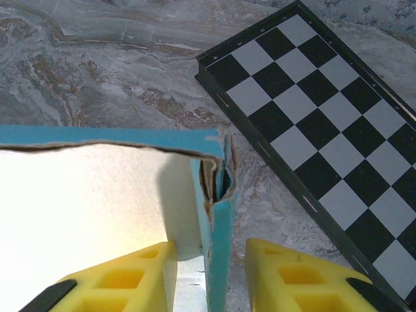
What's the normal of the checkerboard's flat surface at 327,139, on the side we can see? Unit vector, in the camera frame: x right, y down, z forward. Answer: [0.08, -0.31, -0.95]
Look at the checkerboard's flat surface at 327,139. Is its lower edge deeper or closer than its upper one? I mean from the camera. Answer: Closer
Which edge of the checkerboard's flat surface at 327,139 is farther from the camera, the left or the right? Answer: The right edge
